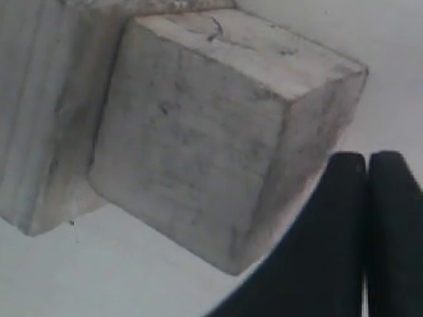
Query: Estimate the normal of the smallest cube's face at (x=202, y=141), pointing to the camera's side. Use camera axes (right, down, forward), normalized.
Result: [-0.58, 0.24, -0.78]
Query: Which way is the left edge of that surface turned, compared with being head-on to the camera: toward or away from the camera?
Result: away from the camera
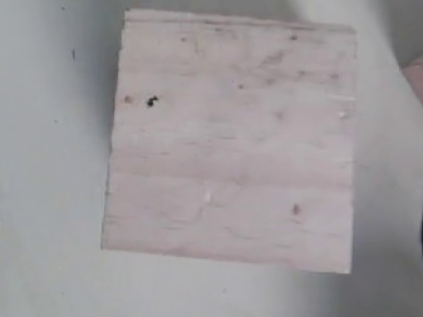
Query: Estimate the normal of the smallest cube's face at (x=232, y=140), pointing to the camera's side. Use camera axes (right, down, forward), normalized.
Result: [-0.02, 0.05, -1.00]
